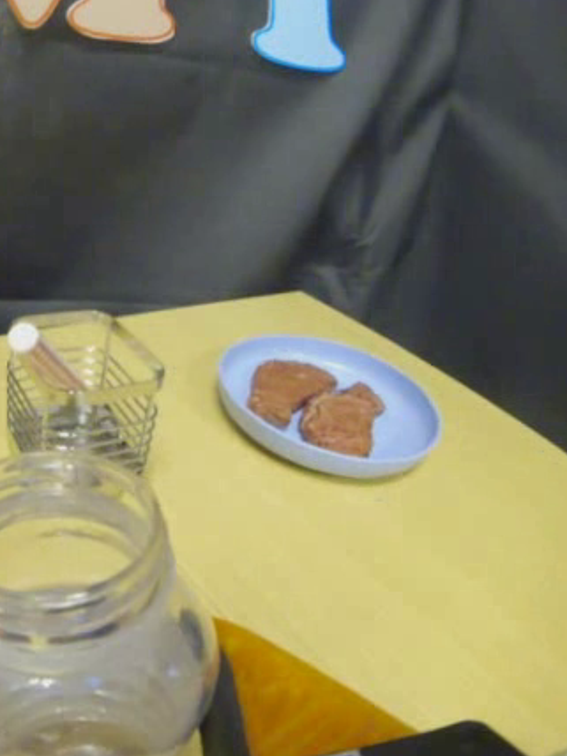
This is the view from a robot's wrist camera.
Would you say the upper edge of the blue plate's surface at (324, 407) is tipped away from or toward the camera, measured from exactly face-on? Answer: Away.
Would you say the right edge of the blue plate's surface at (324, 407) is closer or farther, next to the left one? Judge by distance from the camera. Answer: Farther.
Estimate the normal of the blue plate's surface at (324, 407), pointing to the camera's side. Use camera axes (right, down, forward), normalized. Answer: [0.34, -0.82, -0.47]
